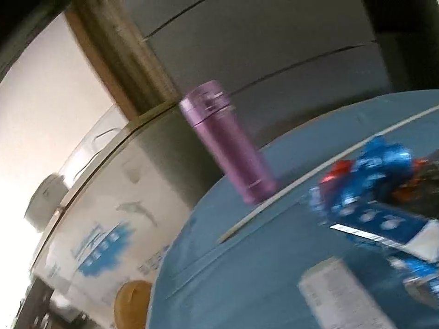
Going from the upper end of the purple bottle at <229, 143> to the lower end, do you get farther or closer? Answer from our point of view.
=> Farther
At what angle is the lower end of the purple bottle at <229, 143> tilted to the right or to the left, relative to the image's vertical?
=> Right by 33 deg
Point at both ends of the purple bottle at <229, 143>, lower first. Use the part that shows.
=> <265, 199> and <194, 88>
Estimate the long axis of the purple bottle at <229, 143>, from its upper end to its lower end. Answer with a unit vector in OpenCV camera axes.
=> [0.56, 0.79, 0.25]
